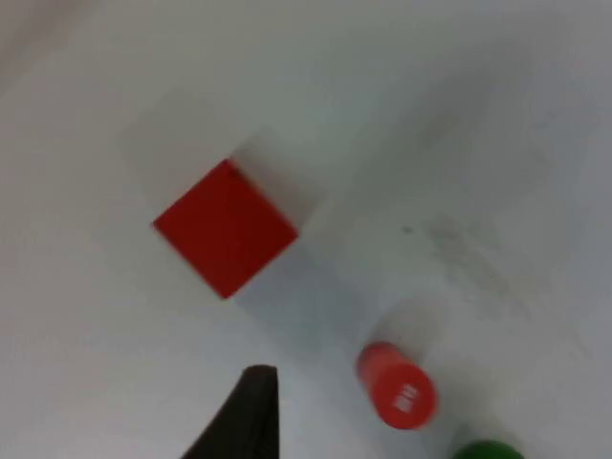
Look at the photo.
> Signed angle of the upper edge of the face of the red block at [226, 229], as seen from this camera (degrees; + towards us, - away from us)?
-3
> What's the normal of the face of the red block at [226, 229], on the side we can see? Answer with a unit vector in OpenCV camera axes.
x=0.03, y=-0.05, z=-1.00
